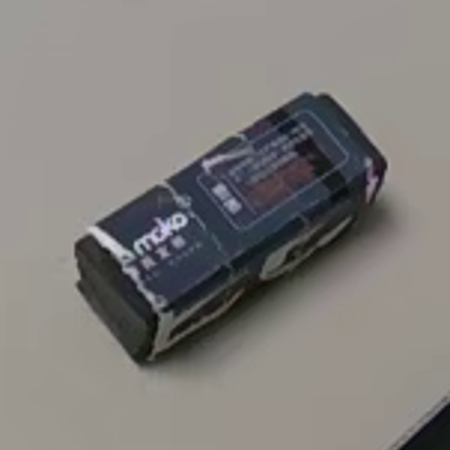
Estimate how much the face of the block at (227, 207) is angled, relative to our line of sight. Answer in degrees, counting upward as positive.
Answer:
30
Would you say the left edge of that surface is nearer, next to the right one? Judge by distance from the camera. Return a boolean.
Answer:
True
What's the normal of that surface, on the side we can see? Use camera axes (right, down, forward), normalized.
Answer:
[0.15, -0.49, -0.86]
